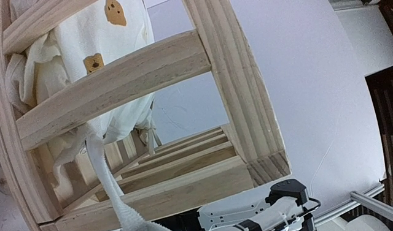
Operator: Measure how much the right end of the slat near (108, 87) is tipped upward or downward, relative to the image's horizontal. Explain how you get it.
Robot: Ends: right (204, 48); left (19, 139)
Result: up by 26 deg
